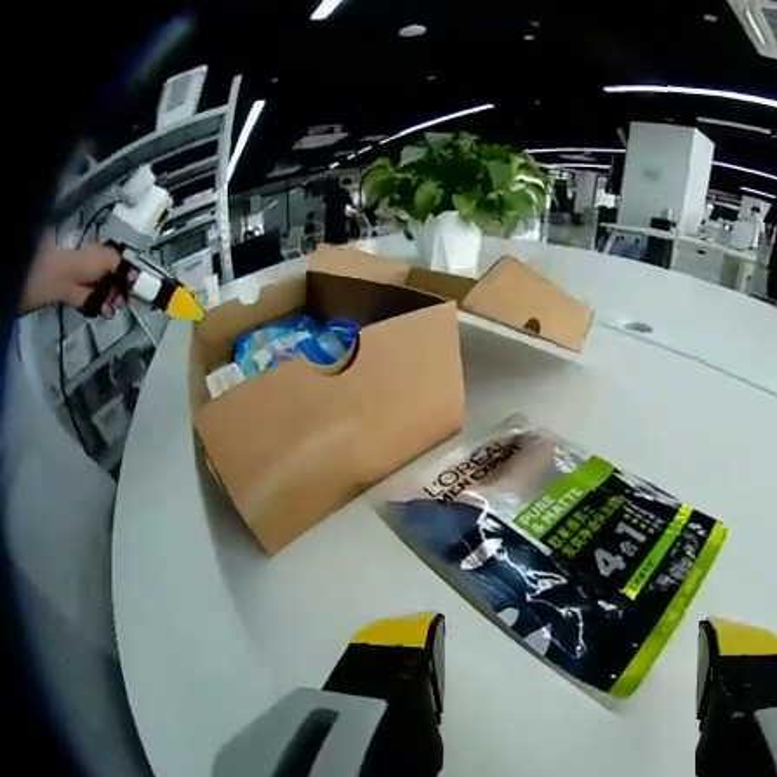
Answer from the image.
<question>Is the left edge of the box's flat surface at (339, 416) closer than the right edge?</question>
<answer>Yep.</answer>
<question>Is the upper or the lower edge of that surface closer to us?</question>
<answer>Upper.</answer>
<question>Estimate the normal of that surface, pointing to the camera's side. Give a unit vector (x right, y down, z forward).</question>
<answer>x=0.51, y=0.32, z=-0.80</answer>
